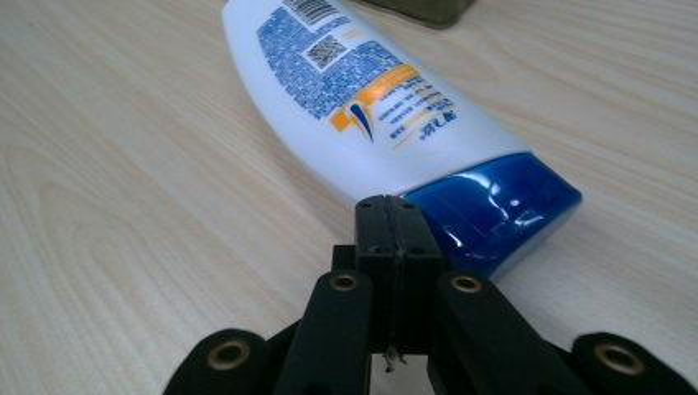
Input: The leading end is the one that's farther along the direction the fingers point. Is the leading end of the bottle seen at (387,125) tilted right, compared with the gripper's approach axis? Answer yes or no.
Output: no
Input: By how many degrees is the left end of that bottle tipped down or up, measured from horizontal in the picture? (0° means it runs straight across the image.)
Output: up by 37°
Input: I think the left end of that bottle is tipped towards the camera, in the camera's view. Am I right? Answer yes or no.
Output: no
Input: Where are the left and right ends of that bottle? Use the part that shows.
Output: (226,4) and (541,244)
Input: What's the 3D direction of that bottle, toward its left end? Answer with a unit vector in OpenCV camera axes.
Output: (-0.70, -0.63, 0.34)
